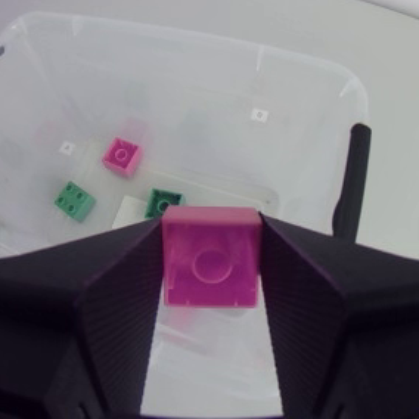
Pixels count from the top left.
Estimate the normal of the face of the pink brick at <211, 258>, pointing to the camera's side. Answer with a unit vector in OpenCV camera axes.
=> x=-0.05, y=0.29, z=-0.96
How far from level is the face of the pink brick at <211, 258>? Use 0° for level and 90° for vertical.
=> 32 deg.
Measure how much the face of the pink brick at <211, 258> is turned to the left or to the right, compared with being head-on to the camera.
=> Left by 3 deg.
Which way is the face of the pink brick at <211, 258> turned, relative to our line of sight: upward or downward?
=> Down.
